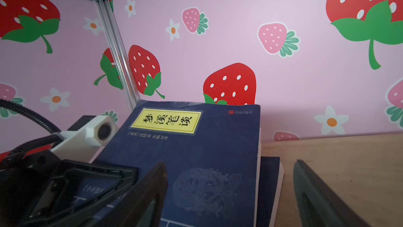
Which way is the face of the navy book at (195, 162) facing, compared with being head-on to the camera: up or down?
Up.
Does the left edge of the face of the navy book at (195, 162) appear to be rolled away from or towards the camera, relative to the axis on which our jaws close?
Away.
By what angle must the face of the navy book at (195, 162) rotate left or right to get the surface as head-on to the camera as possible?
Turn it 19 deg right.
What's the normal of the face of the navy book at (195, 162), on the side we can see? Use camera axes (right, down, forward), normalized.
x=-0.26, y=-0.64, z=-0.72
